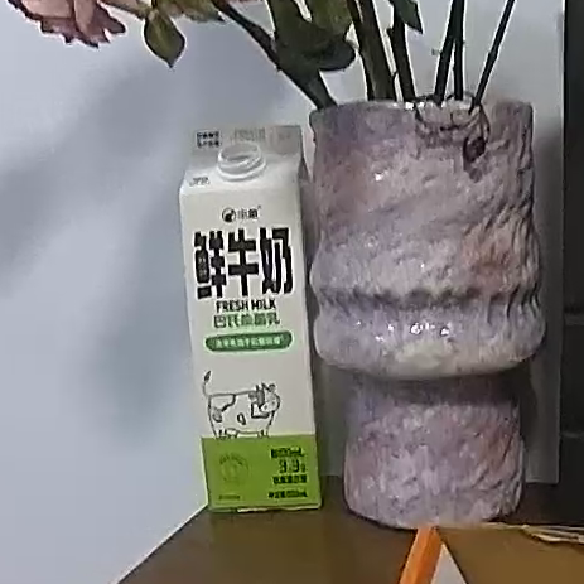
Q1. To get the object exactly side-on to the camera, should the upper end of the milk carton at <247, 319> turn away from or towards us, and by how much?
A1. turn it 8° away from us

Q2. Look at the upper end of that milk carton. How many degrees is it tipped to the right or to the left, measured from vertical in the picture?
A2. 6° to the left

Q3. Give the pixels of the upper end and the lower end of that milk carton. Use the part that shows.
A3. <232, 124> and <269, 513>

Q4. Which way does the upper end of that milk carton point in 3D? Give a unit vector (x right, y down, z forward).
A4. x=-0.09, y=-0.99, z=-0.11

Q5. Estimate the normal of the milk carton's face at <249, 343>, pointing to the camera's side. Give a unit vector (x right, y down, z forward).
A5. x=-0.13, y=0.13, z=-0.98

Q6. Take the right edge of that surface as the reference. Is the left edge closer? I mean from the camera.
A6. no

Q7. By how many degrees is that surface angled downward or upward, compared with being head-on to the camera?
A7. 11° downward

